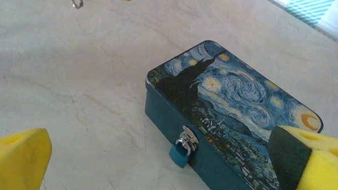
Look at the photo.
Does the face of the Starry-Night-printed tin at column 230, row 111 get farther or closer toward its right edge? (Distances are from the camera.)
Farther
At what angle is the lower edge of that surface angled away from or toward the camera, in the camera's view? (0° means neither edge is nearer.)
Toward by 34 degrees
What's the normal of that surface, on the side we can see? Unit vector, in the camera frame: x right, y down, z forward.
x=0.13, y=-0.58, z=-0.81
